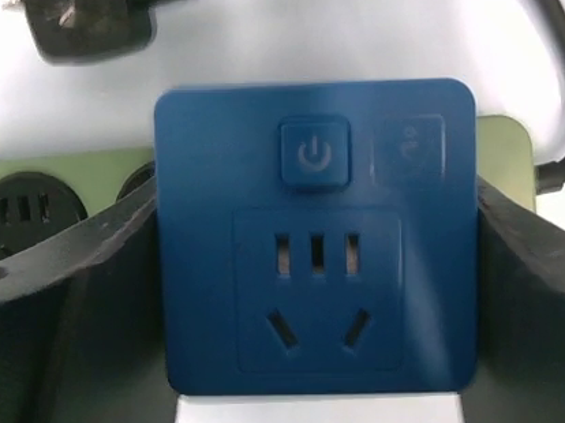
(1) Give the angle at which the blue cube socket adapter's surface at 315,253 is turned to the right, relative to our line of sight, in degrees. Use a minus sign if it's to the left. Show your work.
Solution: Normal (right, down, forward): x=-0.08, y=0.04, z=-1.00
Result: -1
